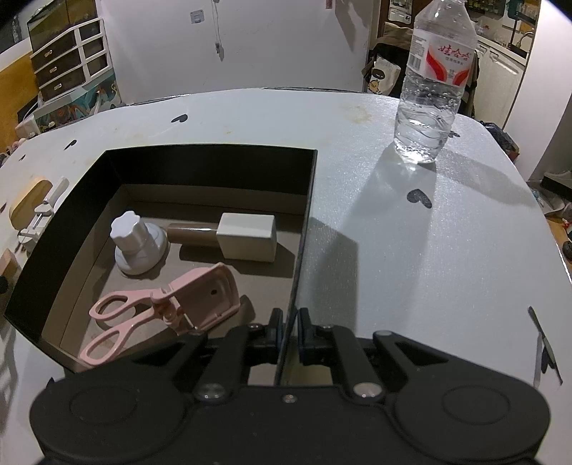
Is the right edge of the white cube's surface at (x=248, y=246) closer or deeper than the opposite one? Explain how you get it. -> Normal (right, down, forward): [-0.10, 0.73, -0.67]
Result: Closer.
